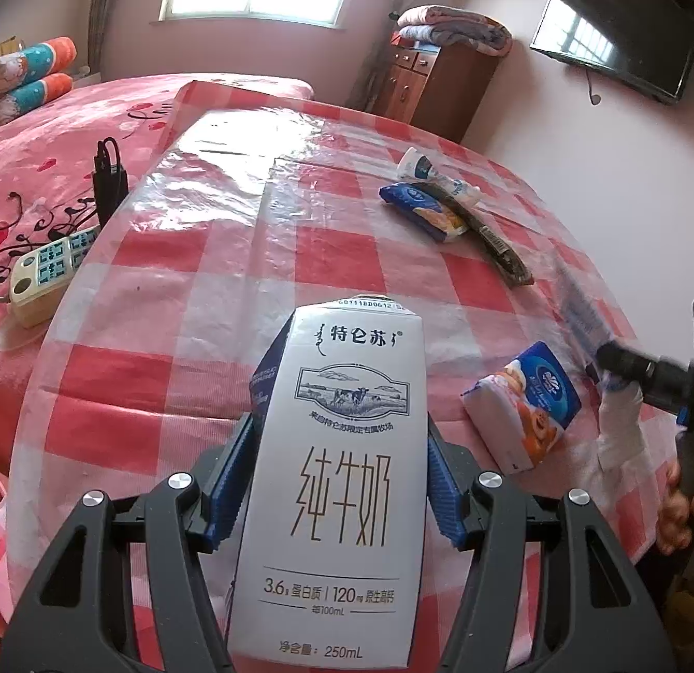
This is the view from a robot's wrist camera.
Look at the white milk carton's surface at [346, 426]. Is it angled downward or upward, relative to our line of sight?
upward

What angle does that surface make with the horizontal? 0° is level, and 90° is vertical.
10 degrees

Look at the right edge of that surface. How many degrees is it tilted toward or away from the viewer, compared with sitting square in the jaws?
3 degrees away from the viewer

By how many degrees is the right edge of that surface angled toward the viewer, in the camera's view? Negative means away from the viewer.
-6

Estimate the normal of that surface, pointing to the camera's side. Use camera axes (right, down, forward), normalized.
(0.10, -0.59, -0.80)

